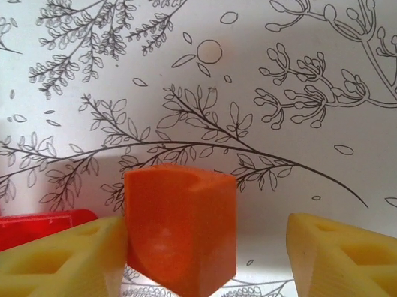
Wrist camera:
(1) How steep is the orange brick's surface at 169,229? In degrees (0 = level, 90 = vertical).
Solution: 24 degrees.
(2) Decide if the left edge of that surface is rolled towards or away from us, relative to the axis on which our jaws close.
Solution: Away.
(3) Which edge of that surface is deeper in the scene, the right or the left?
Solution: Left.
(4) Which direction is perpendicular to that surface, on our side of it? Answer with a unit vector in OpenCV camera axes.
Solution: [-0.50, 0.07, -0.86]
